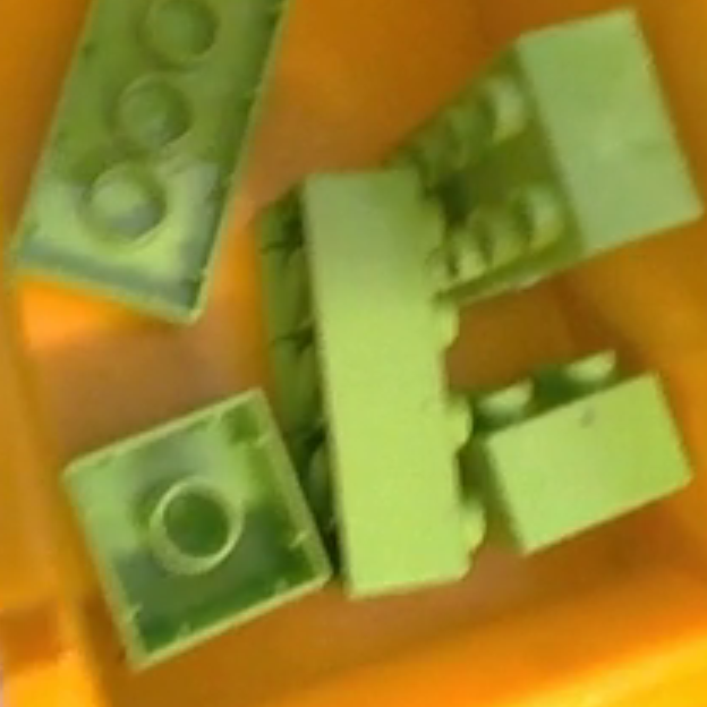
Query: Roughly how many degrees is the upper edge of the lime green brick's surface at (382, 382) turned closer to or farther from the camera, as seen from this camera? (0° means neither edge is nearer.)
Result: Farther from the camera by 5°
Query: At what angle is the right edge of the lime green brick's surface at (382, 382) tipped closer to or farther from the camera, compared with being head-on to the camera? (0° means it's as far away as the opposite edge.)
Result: Farther from the camera by 16°
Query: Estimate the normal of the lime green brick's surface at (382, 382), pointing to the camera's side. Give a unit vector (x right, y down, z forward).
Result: [0.26, -0.10, -0.96]
